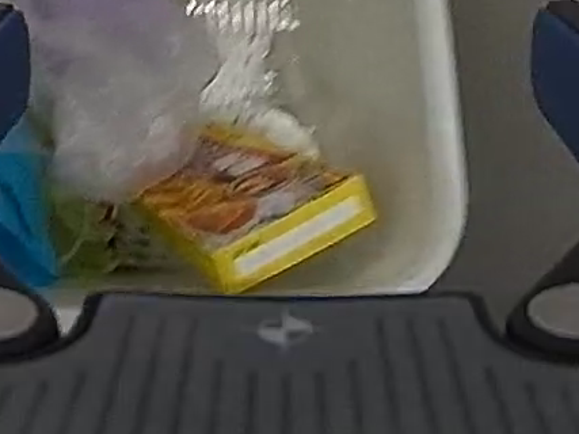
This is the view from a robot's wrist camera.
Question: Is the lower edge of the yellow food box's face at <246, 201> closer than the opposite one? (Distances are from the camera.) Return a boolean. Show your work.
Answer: Normal (right, down, forward): (-0.02, -0.71, -0.70)
Result: true

